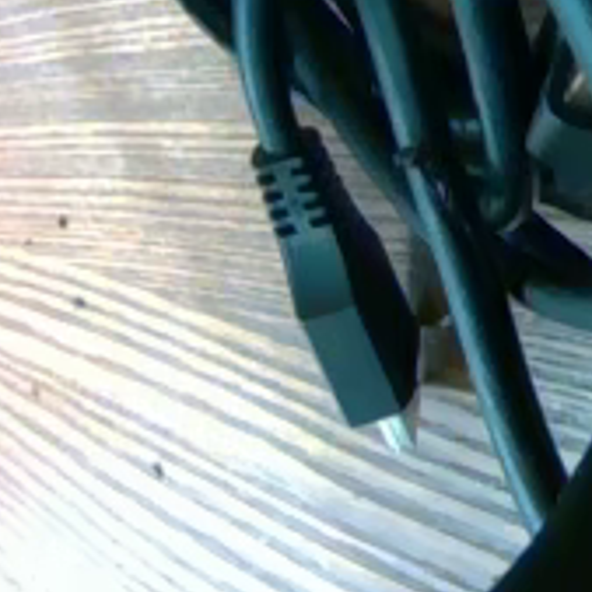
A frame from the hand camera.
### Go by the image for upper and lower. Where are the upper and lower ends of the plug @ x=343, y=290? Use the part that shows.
x=286, y=137 and x=401, y=447

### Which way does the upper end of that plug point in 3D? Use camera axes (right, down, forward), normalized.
(-0.33, -0.79, -0.51)

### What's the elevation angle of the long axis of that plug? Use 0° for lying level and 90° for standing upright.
16 degrees

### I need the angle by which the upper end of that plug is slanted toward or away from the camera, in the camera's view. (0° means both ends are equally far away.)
toward by 32 degrees

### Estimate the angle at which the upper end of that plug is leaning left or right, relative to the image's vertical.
left by 20 degrees

